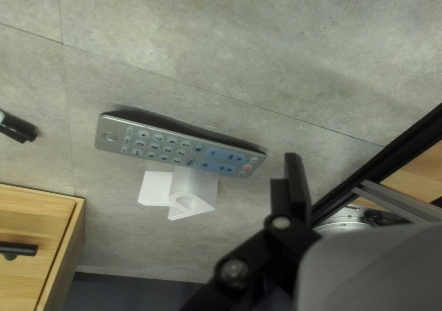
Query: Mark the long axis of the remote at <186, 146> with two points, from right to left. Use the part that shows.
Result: <263, 166> and <97, 123>
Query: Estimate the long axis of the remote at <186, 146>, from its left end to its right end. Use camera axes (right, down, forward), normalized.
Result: [0.92, 0.24, 0.30]
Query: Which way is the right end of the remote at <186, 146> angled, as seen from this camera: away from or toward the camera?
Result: away
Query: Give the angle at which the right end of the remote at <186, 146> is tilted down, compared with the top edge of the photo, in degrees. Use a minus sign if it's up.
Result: 15
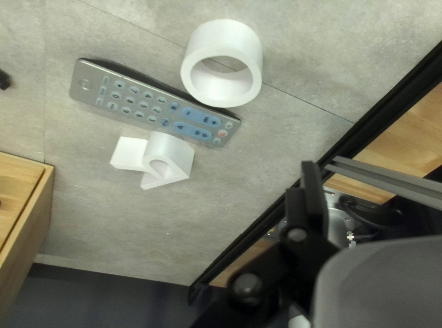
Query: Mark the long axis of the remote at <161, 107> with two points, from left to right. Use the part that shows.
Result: <72, 71> and <235, 136>
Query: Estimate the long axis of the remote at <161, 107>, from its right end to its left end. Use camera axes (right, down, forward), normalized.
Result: [-0.89, -0.31, -0.33]
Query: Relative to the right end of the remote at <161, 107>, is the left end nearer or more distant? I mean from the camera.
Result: nearer
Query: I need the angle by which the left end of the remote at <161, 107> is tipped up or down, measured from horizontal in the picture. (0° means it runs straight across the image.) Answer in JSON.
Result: {"direction": "up", "degrees": 22}
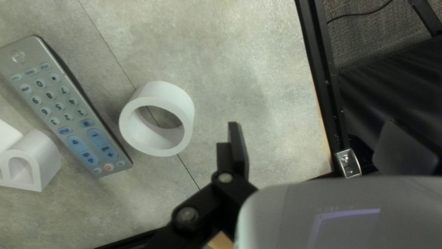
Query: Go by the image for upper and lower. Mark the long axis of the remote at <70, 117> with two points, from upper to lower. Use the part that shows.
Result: <11, 43> and <118, 177>
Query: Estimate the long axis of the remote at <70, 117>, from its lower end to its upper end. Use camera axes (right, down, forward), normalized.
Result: [-0.31, -0.79, -0.54]
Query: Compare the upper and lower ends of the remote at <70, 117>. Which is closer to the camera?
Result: the upper end
